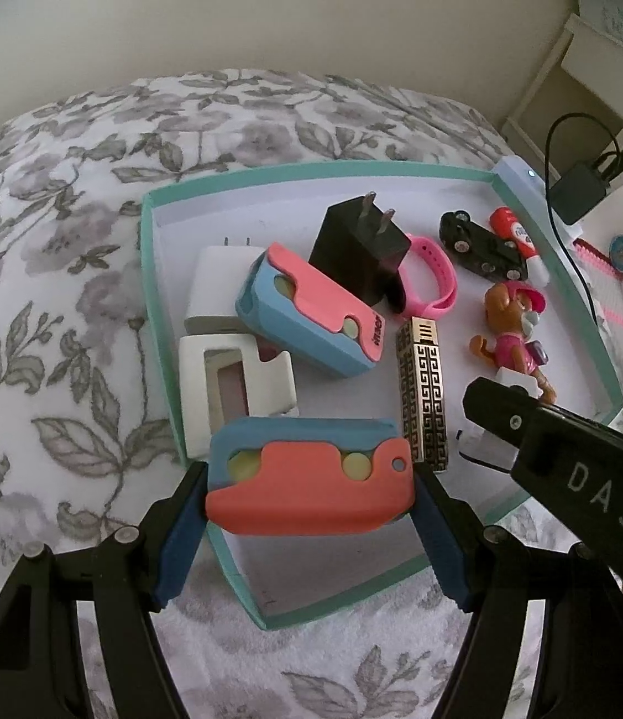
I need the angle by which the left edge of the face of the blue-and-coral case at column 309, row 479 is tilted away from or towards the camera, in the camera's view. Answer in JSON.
{"direction": "towards", "degrees": 8}

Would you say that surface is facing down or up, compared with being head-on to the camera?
Up

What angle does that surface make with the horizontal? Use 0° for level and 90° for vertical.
14 degrees

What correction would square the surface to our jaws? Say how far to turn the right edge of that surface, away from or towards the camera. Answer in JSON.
{"turn": "towards", "degrees": 7}

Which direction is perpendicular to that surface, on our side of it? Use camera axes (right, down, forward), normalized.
(0.14, -0.58, -0.80)

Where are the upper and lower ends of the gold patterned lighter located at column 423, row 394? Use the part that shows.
column 413, row 317 and column 428, row 472

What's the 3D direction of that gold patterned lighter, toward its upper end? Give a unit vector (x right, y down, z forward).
(0.00, -0.92, 0.39)

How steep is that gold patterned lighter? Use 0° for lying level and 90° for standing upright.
2 degrees

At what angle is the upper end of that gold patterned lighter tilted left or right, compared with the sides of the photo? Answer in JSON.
{"direction": "left", "degrees": 6}

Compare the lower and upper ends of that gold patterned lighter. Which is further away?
Upper

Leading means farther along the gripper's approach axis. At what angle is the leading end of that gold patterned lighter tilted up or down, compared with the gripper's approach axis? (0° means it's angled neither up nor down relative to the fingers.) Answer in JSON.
{"direction": "up", "degrees": 55}

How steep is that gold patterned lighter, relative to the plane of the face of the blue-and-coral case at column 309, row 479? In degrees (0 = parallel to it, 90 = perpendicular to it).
13 degrees

